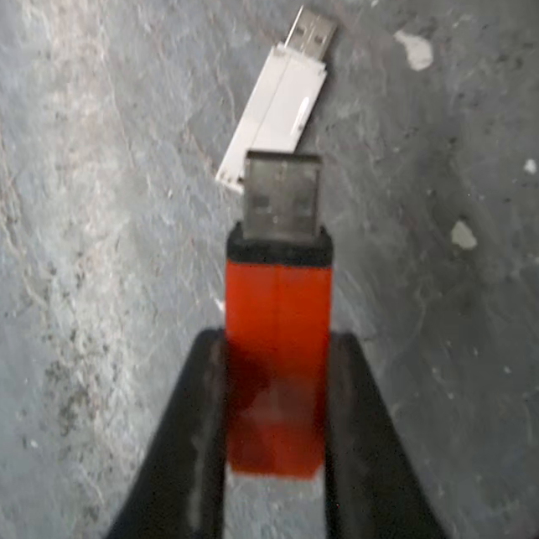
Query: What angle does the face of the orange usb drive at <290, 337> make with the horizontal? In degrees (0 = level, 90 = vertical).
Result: 9 degrees
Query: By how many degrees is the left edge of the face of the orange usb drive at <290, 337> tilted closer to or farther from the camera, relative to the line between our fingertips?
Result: Farther by 1 degree
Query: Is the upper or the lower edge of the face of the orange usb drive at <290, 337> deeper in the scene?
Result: Lower
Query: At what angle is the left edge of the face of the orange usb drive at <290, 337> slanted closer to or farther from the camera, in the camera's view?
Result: Farther by 1 degree
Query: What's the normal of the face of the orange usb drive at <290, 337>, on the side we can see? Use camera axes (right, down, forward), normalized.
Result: [-0.04, 0.41, -0.91]
